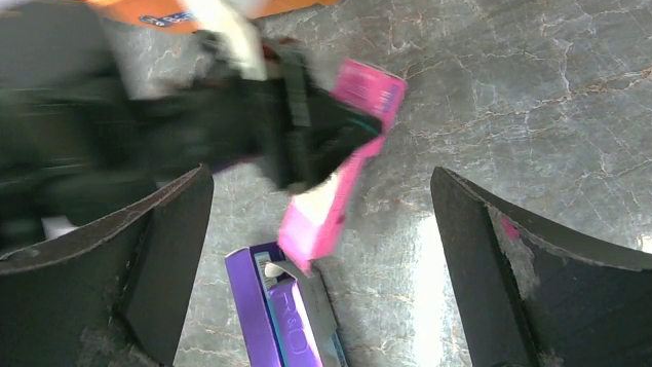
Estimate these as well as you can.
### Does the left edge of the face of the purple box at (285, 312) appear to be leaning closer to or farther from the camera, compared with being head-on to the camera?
Farther.

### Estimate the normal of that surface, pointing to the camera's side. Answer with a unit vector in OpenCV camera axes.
[-0.58, 0.02, -0.81]

